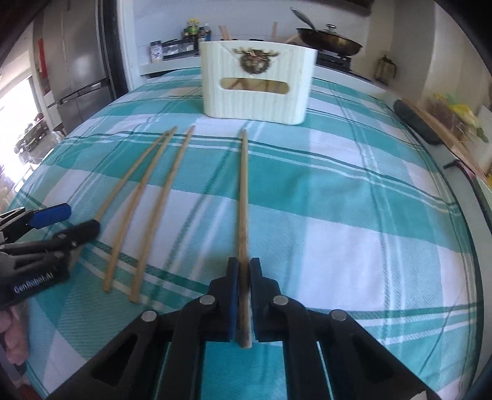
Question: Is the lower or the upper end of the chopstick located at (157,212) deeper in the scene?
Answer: Upper

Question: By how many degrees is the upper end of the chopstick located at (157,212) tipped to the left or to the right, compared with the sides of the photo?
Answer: 19 deg right

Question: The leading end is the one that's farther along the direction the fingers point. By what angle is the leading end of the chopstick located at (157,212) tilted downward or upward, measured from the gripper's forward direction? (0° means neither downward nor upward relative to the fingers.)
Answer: 38 deg up

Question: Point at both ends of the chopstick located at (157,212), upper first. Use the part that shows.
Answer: (194,125) and (133,302)

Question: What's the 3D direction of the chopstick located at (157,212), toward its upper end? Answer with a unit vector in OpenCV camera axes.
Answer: x=0.02, y=-0.76, z=0.65

